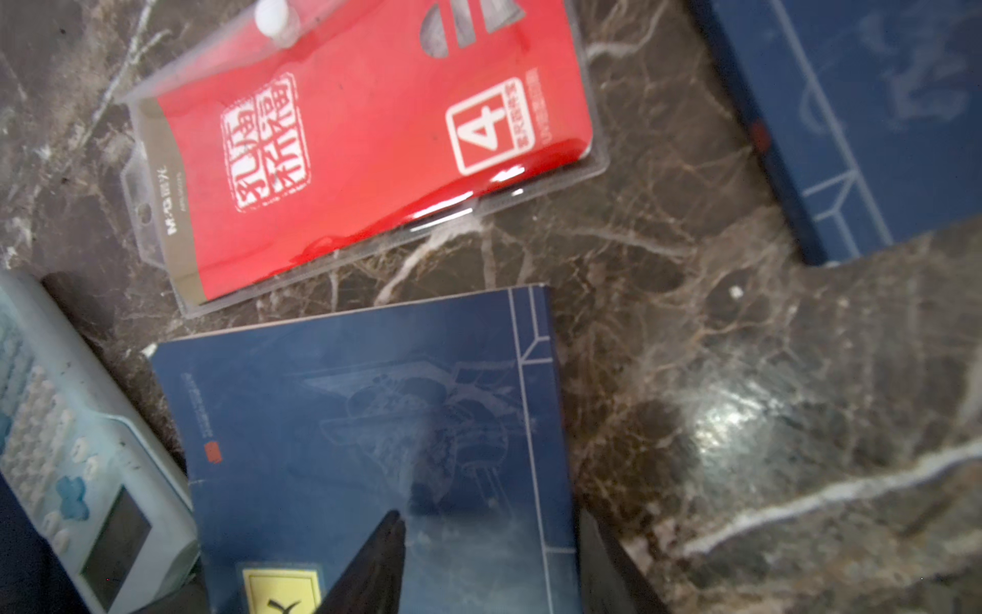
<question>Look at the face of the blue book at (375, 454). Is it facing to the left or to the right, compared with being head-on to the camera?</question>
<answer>To the left.</answer>
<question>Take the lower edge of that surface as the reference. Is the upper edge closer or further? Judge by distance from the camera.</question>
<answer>Closer.</answer>
